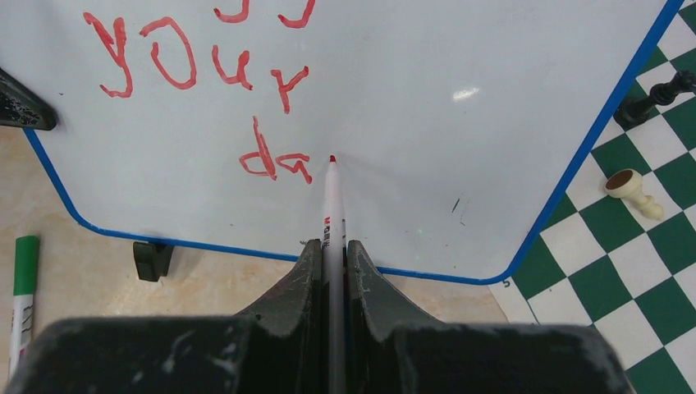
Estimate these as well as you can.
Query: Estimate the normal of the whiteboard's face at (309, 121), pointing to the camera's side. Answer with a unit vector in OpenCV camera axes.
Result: [-0.08, 0.61, -0.79]
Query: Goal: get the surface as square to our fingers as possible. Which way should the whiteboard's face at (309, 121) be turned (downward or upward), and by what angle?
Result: Turn it downward by 12°
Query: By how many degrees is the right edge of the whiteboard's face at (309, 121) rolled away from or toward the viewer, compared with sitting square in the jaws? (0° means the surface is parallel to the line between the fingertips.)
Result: Toward the viewer by 5°
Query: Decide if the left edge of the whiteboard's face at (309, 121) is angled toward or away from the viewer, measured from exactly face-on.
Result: Away from the viewer
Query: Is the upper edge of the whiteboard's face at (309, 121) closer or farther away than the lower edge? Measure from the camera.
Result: Closer
